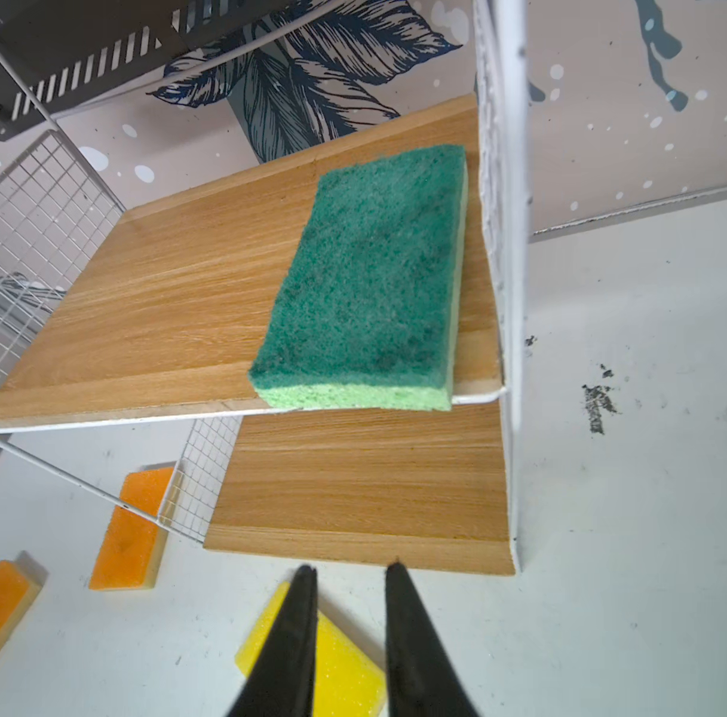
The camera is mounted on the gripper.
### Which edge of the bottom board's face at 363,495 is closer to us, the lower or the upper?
Lower.

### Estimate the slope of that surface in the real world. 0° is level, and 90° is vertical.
1 degree.

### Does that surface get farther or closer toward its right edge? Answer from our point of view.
Closer.

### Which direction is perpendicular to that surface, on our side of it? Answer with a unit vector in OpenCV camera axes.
[-0.30, -0.59, -0.75]

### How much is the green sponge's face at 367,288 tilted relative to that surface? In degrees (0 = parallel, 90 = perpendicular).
2 degrees.

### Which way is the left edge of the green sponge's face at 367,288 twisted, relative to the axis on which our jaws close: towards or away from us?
Away.

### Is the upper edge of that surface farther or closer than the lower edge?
Farther.

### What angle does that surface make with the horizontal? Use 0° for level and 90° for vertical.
2 degrees.

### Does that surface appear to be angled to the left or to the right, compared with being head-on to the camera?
Left.

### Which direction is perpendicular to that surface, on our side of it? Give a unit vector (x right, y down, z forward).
[-0.33, -0.56, -0.76]

